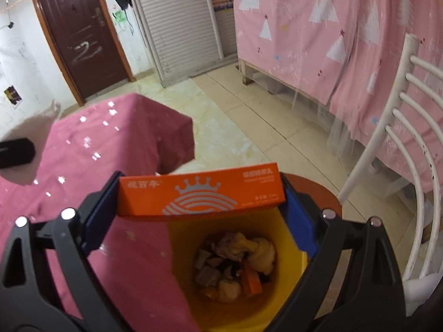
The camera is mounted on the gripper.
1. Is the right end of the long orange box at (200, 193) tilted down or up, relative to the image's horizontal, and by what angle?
Up by 6 degrees.
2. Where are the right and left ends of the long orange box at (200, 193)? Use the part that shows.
(283, 181) and (116, 197)
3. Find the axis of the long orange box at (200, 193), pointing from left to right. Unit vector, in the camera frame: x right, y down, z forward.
x=0.99, y=-0.12, z=0.07
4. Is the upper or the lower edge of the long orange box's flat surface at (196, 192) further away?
The upper edge.
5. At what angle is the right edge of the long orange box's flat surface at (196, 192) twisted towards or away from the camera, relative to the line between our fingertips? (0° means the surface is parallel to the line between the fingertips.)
Towards the camera by 5 degrees.
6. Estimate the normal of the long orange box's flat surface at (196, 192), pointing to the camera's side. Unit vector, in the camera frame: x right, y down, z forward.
x=0.02, y=-0.34, z=-0.94
